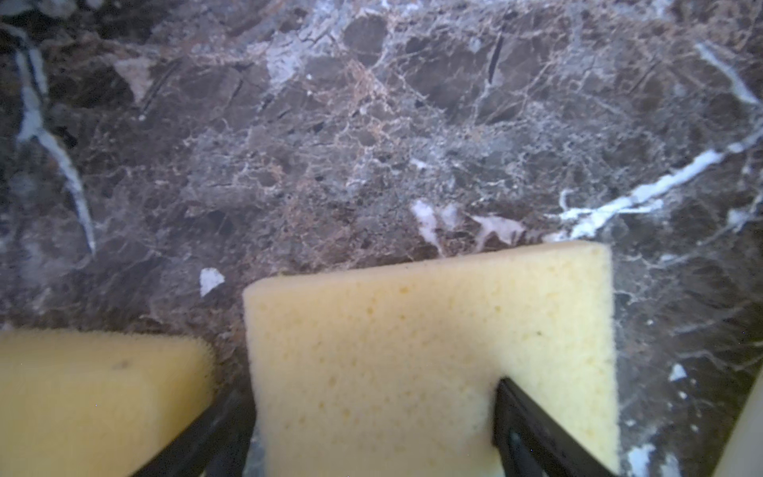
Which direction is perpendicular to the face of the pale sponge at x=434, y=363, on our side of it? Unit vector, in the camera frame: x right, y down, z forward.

x=0.09, y=0.04, z=-1.00

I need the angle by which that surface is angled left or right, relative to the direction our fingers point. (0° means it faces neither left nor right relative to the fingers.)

Right by 4°.

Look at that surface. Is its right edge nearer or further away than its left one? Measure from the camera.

Further away.

